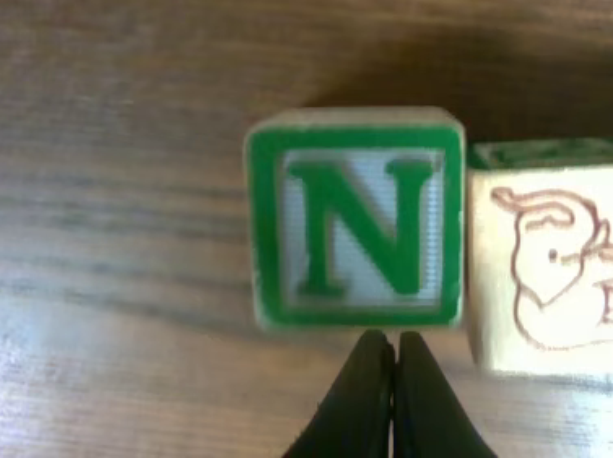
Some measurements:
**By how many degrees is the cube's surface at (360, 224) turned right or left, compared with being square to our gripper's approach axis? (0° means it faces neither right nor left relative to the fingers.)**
1° left.

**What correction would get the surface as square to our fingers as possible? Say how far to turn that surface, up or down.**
Turn it 16° down.

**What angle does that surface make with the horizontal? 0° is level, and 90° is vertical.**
1°.

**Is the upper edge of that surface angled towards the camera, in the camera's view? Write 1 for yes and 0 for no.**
1

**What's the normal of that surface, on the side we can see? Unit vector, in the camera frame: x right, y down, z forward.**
(-0.18, 0.27, -0.95)

